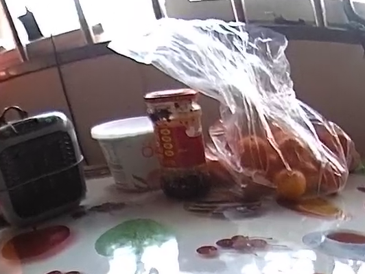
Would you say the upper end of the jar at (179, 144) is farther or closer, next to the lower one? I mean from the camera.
closer

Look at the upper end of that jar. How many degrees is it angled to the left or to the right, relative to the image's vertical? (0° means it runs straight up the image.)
9° left

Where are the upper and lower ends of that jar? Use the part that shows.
(170, 89) and (187, 198)

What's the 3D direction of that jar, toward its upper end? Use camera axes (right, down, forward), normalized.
x=-0.11, y=-0.97, z=-0.21

